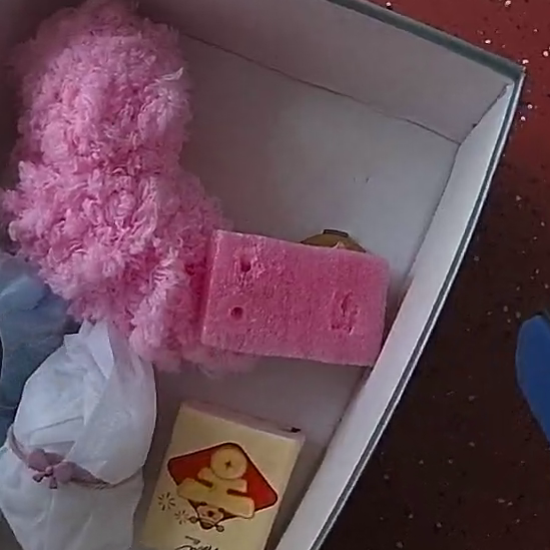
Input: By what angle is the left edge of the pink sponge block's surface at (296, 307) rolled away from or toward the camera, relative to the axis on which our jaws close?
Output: 12° toward the camera
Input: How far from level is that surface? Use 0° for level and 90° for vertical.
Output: 21°
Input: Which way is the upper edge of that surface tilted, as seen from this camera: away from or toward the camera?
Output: toward the camera
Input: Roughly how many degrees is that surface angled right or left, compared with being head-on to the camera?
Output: 16° right
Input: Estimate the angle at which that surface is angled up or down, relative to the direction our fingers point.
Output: 22° up
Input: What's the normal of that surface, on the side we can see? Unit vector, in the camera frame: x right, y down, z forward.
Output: [0.24, 0.10, -0.97]
